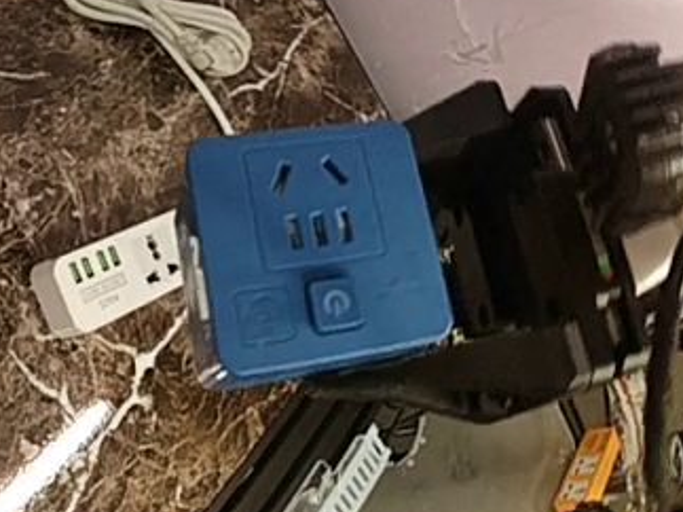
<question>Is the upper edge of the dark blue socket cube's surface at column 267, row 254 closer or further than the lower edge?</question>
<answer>Further.</answer>
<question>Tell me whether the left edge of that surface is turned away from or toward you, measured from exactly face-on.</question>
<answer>Toward me.</answer>
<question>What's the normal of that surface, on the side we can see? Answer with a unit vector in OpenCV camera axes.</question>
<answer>x=0.26, y=-0.23, z=-0.94</answer>
